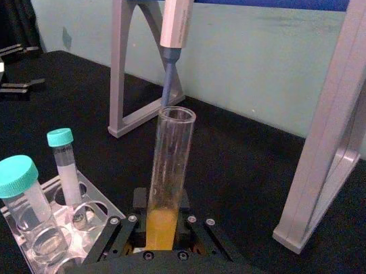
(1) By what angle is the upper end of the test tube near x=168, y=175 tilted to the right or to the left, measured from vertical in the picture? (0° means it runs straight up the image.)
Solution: 7° to the right
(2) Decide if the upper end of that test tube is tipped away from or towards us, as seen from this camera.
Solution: towards us
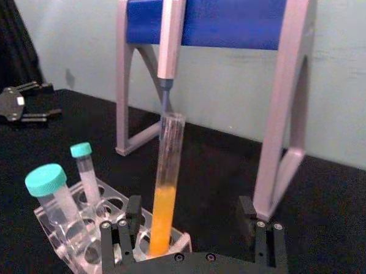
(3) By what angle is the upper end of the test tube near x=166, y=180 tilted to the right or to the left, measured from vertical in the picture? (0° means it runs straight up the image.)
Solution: 7° to the right
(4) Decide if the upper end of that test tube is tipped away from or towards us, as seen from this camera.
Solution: towards us
